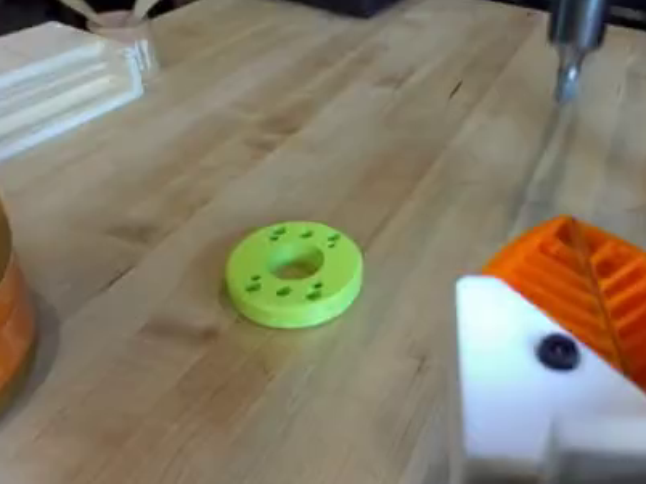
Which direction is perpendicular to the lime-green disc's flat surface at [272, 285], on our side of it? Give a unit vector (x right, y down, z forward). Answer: x=-0.08, y=-0.76, z=-0.65
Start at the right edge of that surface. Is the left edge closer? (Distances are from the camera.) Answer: No
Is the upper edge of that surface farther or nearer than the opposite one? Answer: Farther
